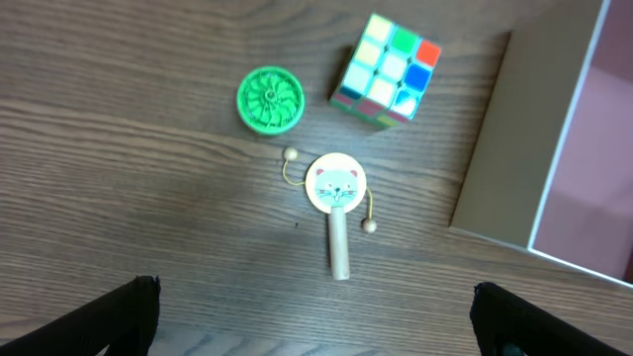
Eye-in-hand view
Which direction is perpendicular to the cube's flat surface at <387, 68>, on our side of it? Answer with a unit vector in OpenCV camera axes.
(0.11, 0.01, -0.99)
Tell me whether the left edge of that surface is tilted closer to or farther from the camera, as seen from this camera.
Closer.
